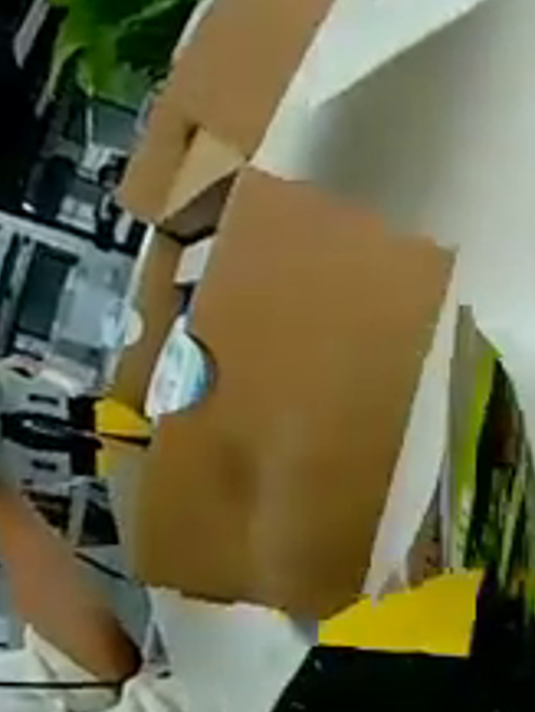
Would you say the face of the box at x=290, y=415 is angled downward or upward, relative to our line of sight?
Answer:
Down
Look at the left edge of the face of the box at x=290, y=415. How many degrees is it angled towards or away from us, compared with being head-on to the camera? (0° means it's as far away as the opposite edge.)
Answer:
Towards by 18 deg
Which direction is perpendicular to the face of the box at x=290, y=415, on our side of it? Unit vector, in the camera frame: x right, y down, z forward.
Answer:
[0.27, 0.07, -0.96]
